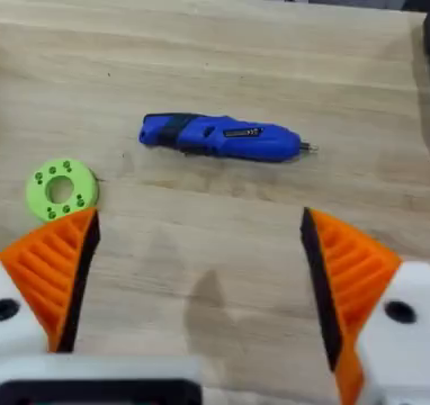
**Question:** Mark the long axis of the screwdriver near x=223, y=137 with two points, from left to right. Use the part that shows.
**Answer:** x=139, y=125 and x=310, y=150

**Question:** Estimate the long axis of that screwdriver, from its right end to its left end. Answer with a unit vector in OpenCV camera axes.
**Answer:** (-0.98, -0.16, 0.08)

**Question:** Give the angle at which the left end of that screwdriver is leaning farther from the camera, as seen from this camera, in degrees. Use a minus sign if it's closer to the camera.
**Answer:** 5

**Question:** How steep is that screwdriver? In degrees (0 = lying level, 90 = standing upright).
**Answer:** 2°

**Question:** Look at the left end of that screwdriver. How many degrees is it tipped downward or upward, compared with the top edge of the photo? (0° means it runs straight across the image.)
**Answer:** 8° upward

